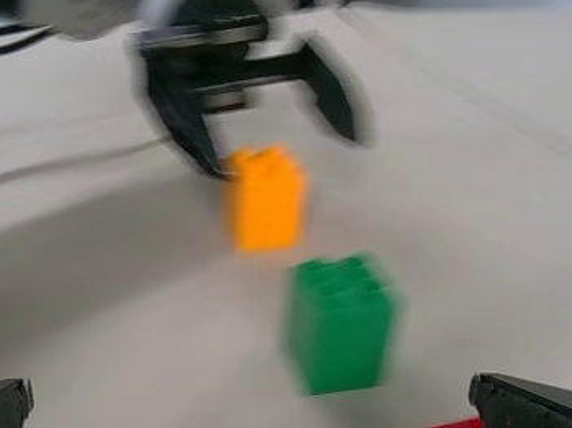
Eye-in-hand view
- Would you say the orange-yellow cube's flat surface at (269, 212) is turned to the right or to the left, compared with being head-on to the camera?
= right
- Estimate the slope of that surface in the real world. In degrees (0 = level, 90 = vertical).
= 86 deg
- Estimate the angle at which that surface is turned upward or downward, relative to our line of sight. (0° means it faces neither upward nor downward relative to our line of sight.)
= 25 deg down
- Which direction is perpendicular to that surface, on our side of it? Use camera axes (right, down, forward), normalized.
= (0.30, 0.41, -0.86)
